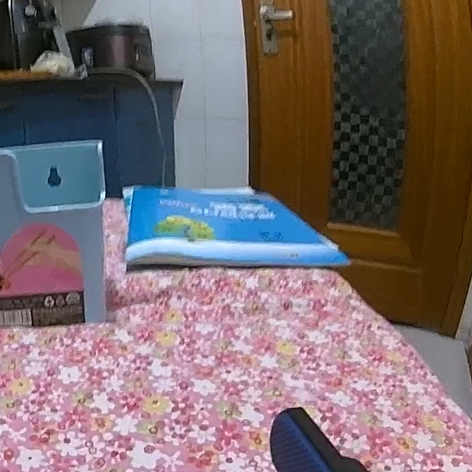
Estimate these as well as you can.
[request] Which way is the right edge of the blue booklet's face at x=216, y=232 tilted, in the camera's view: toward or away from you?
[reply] away from me
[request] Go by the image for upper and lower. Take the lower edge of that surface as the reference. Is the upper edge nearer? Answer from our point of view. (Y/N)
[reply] N
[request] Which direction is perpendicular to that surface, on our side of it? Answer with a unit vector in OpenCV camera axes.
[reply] x=0.11, y=-0.96, z=-0.27
